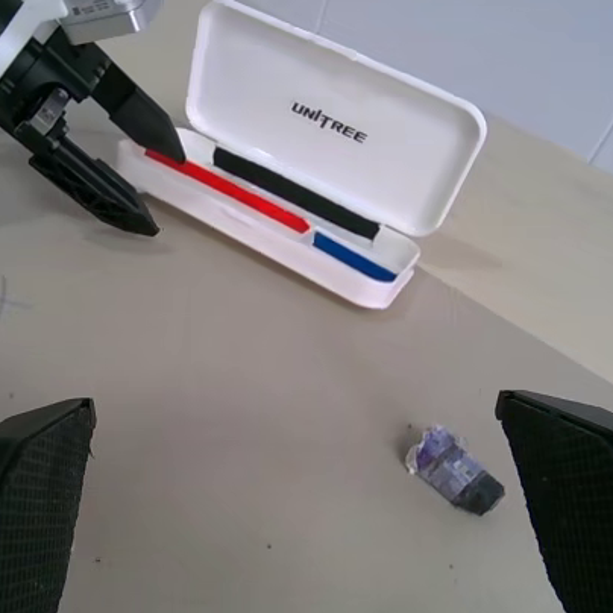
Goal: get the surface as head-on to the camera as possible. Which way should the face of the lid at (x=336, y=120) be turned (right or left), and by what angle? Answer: Turn it 18° right
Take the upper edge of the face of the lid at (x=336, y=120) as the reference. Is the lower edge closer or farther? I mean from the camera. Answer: Farther
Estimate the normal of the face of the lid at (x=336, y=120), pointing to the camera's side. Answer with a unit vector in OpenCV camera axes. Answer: (-0.33, 0.54, -0.77)
